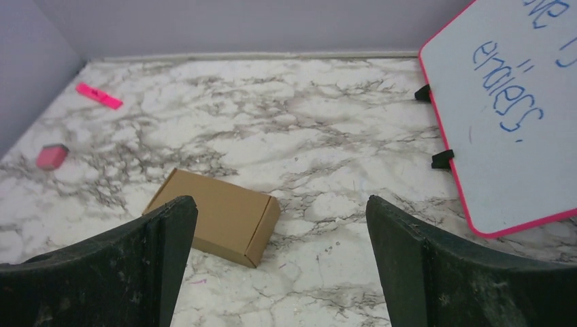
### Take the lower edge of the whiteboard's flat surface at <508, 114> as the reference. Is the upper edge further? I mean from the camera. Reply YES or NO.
YES

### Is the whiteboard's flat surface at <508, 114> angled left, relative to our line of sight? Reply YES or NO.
YES

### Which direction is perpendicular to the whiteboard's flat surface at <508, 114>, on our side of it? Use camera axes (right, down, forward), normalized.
[-0.85, -0.37, -0.38]

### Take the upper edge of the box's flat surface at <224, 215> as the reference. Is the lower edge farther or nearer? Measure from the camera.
Nearer.

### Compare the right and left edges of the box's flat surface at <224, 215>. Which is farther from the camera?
Left.

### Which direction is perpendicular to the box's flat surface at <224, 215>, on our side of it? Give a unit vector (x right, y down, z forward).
[-0.16, -0.56, -0.81]

